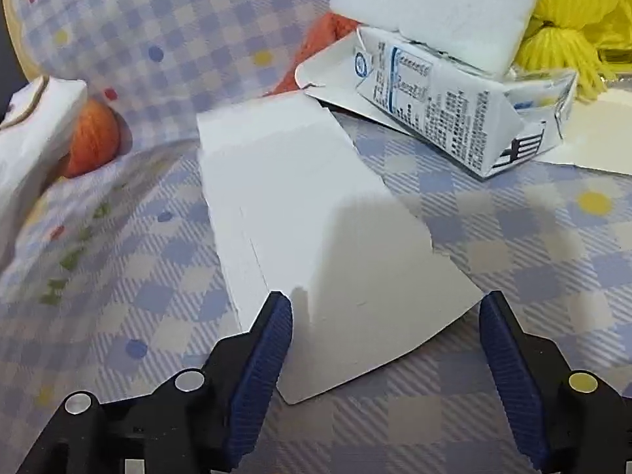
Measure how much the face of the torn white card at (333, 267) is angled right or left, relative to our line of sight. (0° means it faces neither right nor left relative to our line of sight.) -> 11° left
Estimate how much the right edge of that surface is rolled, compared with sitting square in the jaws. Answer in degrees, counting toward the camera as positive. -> 4
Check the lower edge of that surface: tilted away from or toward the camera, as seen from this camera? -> Toward
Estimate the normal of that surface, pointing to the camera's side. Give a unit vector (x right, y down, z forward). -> x=-0.18, y=-0.67, z=-0.72
